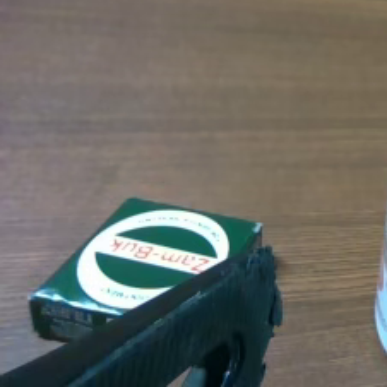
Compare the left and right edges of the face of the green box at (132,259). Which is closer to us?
The right edge.
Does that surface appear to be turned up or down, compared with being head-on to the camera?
Up.
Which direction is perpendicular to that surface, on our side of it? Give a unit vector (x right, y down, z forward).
x=-0.08, y=-0.72, z=-0.69
